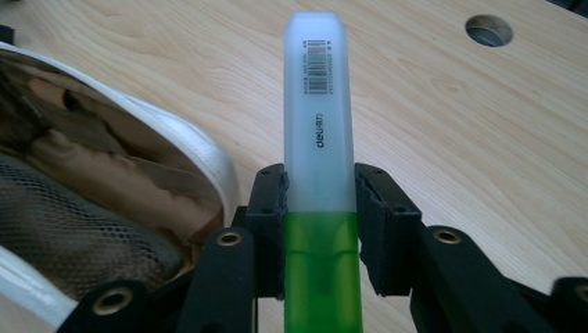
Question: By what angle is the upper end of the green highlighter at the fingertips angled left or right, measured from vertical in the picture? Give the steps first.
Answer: Ends: upper (311,11); lower (328,332)
Result: 3 degrees left

